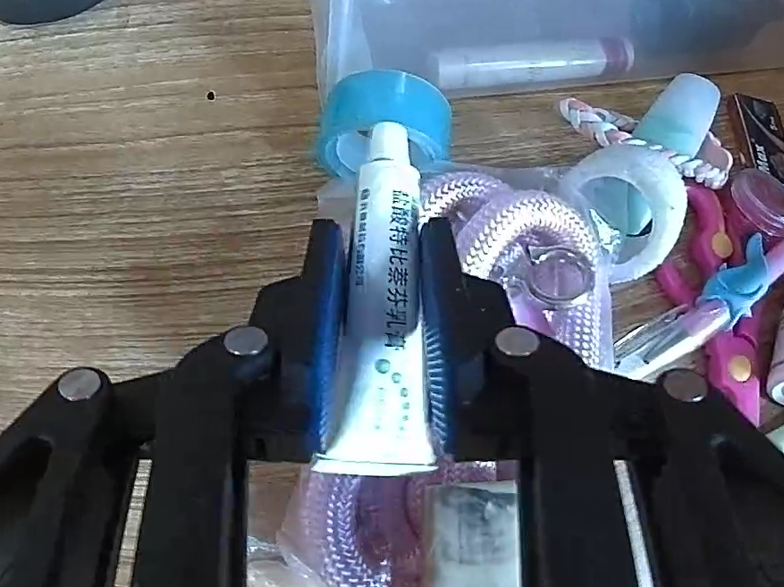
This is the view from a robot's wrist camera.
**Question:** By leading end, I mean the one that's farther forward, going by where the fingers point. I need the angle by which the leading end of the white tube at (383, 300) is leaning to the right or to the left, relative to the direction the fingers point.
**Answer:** 2 degrees to the right.

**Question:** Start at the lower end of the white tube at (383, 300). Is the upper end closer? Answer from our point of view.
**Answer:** No.

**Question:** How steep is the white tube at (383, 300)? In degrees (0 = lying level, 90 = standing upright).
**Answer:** 9 degrees.

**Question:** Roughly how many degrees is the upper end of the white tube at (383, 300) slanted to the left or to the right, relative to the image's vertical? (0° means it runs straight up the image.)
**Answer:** 2 degrees to the right.

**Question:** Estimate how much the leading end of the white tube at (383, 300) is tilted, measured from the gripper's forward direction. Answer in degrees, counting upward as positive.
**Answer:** 27

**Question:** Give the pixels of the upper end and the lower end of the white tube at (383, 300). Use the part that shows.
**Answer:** (389, 122) and (375, 475)

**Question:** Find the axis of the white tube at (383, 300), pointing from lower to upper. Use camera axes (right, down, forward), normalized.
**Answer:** (0.02, -0.88, 0.47)

